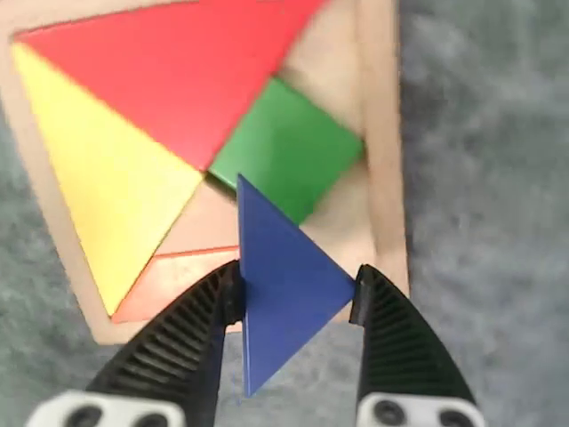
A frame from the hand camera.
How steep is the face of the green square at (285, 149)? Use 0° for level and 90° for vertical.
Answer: 3 degrees.
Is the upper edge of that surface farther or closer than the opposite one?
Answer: Closer.
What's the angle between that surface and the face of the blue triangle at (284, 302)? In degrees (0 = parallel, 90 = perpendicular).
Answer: 9 degrees.
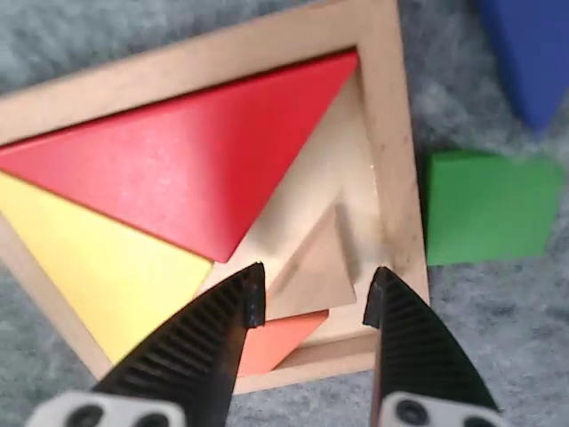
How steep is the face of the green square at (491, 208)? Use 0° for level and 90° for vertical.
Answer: 3 degrees.
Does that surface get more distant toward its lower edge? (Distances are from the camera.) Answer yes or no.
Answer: Yes.
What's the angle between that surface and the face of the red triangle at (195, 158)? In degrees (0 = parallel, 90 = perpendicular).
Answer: 1 degree.
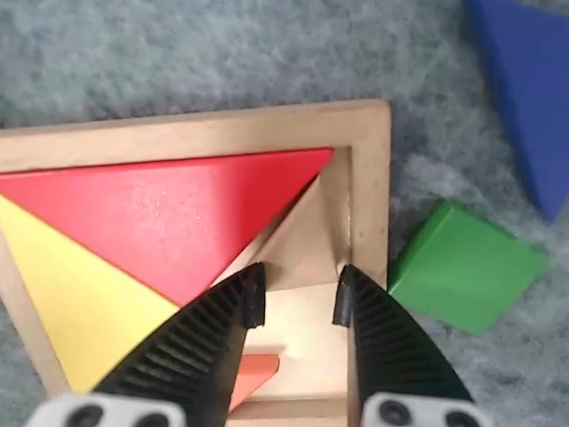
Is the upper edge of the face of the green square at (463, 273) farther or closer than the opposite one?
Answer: Closer.
